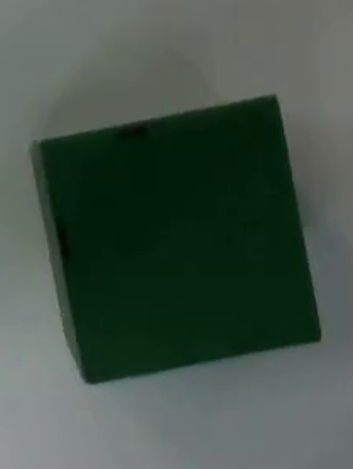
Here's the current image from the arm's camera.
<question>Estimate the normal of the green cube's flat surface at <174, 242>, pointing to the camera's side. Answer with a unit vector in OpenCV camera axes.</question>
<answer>(0.20, 0.06, -0.98)</answer>
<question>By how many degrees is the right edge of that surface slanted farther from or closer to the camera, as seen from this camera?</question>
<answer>farther from the camera by 11 degrees</answer>
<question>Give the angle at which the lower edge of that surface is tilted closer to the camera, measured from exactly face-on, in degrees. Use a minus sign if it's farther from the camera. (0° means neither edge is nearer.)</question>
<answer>-4</answer>
